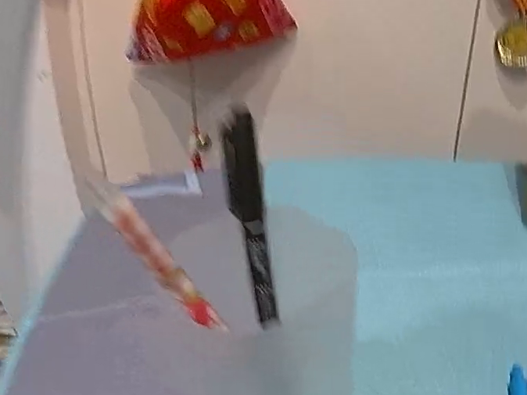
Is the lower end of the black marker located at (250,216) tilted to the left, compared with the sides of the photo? Nope.
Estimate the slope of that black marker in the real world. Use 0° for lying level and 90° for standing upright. 70°.
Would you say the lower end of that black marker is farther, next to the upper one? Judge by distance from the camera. Yep.
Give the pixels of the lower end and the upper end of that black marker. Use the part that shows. (271,324) and (234,108)
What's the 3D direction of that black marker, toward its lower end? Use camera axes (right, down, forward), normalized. (0.17, 0.98, 0.12)
